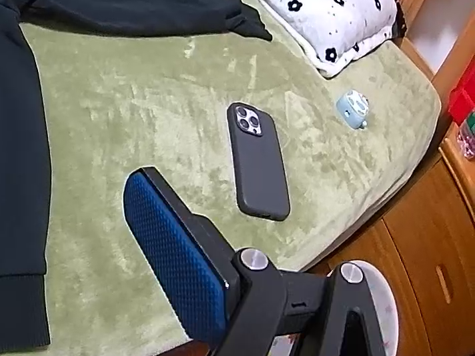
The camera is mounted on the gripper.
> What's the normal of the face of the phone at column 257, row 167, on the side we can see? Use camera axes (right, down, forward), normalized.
(0.56, -0.51, -0.65)
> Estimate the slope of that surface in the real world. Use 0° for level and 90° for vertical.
0 degrees.
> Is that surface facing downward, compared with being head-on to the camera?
No.
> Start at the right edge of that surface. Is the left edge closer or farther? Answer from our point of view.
Closer.
